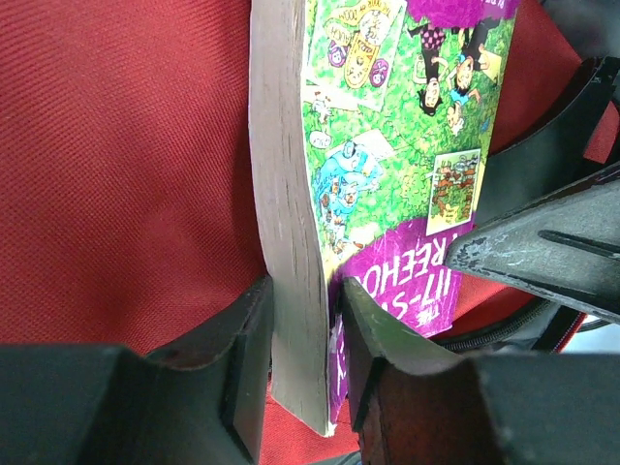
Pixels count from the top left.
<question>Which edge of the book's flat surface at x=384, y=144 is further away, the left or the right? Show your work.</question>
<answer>Normal (right, down, forward): x=0.62, y=0.24, z=-0.75
Result: right</answer>
